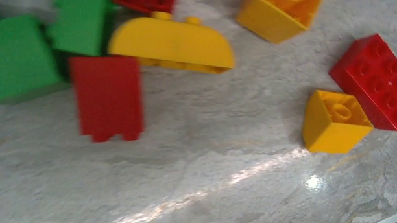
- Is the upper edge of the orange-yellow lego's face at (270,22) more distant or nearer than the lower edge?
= nearer
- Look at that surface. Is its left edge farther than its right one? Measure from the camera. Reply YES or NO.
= YES
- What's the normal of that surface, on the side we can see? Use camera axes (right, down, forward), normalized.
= x=-0.43, y=0.90, z=-0.03
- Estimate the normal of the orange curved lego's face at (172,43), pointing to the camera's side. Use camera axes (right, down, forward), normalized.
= x=0.14, y=0.03, z=-0.99
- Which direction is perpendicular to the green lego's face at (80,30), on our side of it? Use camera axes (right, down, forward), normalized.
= x=0.11, y=0.01, z=-0.99
